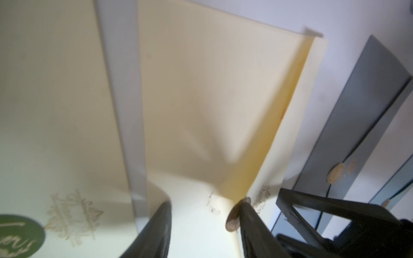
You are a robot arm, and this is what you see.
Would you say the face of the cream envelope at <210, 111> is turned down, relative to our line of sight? Yes
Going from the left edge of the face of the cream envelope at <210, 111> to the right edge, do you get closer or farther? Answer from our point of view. Farther
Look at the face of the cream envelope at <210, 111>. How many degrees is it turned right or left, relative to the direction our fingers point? Right by 18 deg
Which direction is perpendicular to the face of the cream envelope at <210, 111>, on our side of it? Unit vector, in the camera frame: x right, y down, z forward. (0.30, 0.38, -0.88)
